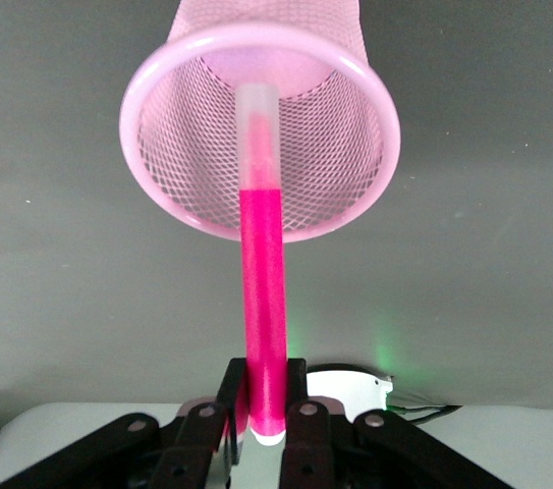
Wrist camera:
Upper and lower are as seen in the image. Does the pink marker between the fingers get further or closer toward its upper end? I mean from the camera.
closer
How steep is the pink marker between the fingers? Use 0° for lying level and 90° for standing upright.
48°
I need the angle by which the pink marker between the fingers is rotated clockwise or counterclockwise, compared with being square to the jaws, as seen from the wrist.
0°
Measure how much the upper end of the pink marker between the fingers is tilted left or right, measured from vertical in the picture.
2° left
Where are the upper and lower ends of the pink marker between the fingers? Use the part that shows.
(256,83) and (269,444)
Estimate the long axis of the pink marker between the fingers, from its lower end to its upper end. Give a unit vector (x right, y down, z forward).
x=-0.03, y=-0.99, z=-0.11
